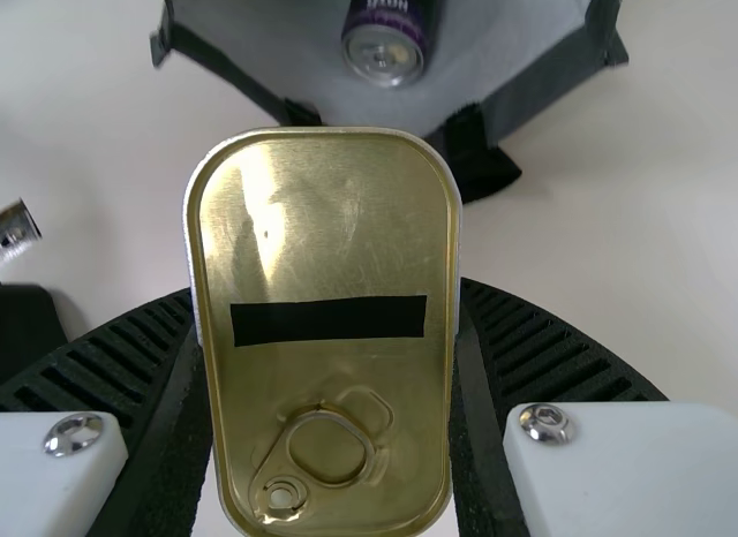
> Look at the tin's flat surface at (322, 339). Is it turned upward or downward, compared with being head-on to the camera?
down
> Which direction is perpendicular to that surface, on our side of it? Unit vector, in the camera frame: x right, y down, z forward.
[0.05, 0.15, -0.99]
